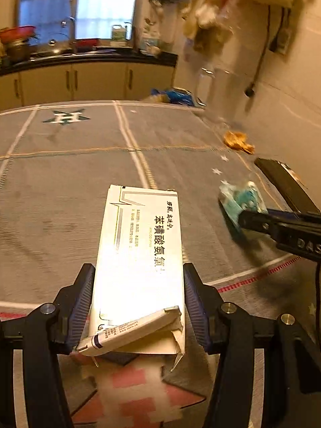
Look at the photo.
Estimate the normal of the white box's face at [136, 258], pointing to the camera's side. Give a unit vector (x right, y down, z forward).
x=0.11, y=-0.59, z=-0.80
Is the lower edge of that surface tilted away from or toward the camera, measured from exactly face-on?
toward
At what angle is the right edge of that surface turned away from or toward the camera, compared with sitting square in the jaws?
1 degree away
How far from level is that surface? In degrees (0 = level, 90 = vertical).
9 degrees
